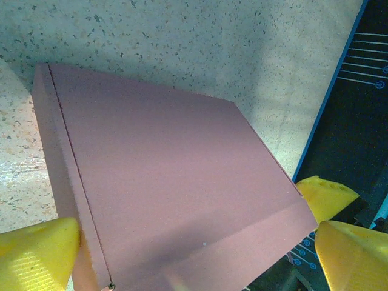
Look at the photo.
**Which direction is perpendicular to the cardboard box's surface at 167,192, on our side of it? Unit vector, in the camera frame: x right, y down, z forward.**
(0.53, -0.64, -0.55)

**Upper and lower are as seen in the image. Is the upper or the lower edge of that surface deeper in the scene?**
the upper edge

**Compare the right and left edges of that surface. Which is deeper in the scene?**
the right edge

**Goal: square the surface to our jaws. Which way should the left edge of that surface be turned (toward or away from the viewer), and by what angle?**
turn it away from the viewer by 33°

